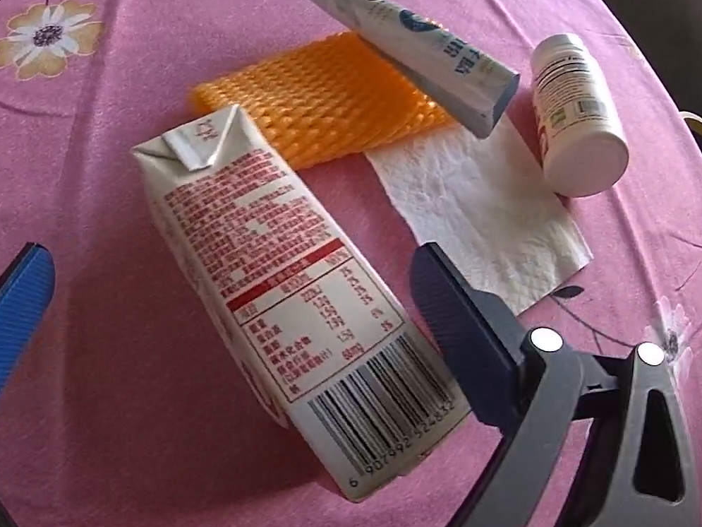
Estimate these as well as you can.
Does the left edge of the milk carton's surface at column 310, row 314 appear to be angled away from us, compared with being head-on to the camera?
no
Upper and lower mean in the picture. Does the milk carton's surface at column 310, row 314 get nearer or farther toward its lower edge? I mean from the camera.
nearer
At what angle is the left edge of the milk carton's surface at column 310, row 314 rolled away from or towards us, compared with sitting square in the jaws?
2 degrees away
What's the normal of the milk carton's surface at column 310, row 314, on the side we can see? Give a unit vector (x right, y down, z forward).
x=0.22, y=-0.34, z=-0.91
